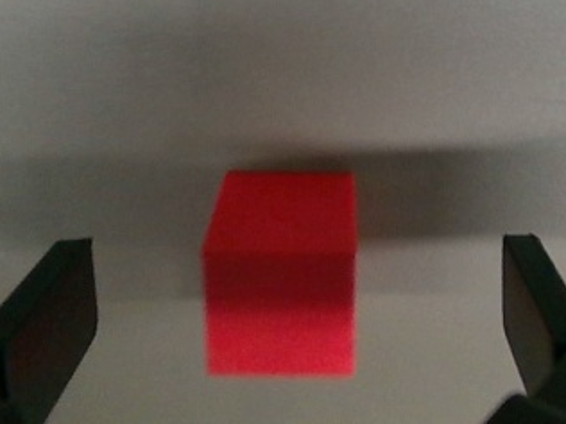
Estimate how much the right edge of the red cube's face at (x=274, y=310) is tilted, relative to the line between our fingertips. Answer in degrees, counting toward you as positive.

1

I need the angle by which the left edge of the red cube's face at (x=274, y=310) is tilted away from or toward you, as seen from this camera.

away from me by 6 degrees

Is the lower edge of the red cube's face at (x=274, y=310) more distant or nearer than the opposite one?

more distant

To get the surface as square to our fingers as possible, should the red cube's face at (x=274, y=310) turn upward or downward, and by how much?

turn it upward by 3 degrees

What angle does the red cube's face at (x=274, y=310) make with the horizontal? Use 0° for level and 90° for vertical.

6 degrees

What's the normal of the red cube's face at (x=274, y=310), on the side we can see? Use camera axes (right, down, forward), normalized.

(-0.09, 0.46, -0.89)

